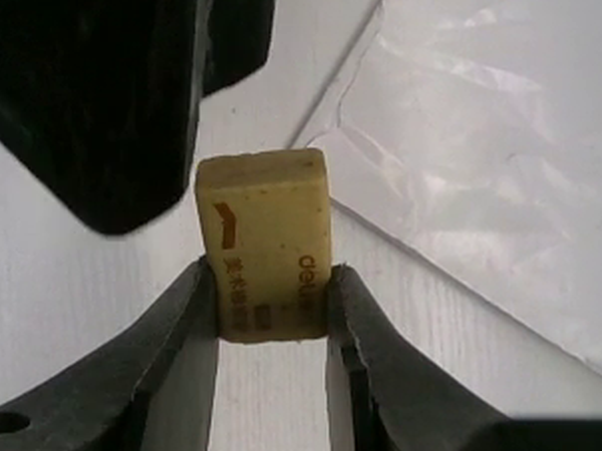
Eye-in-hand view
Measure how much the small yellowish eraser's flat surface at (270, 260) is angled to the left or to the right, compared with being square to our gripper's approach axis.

2° right

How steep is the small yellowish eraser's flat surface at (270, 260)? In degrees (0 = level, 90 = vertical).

36°

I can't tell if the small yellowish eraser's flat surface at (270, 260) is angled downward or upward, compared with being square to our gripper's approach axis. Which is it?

up

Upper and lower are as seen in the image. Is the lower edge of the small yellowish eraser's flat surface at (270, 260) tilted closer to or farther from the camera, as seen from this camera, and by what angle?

36° farther

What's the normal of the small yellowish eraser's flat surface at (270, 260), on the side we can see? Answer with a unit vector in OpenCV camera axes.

x=0.02, y=0.55, z=-0.84

